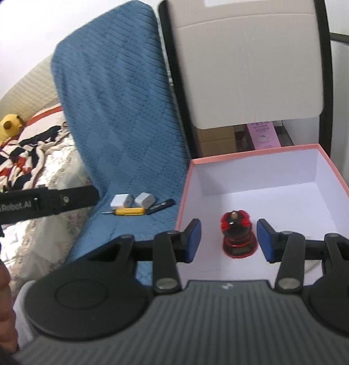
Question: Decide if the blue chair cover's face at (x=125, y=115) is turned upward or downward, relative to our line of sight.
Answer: downward

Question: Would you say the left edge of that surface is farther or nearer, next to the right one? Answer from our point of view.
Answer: farther

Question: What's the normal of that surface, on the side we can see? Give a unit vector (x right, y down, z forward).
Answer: [-0.31, 0.59, -0.75]

